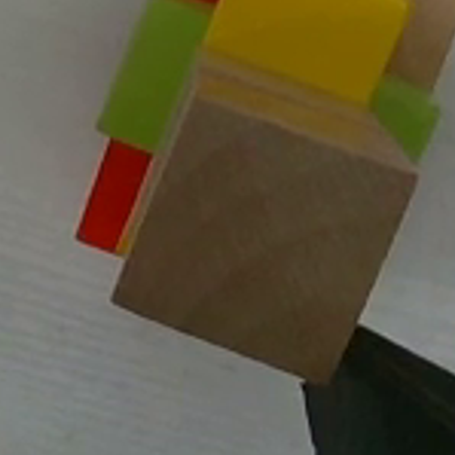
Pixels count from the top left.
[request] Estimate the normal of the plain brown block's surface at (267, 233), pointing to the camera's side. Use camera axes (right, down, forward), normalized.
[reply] [0.00, 0.21, -0.98]
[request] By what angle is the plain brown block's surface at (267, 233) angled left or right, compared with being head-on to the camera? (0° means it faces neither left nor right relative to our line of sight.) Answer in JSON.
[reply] {"direction": "right", "degrees": 2}
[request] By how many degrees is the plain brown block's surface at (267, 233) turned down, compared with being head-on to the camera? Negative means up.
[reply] 13
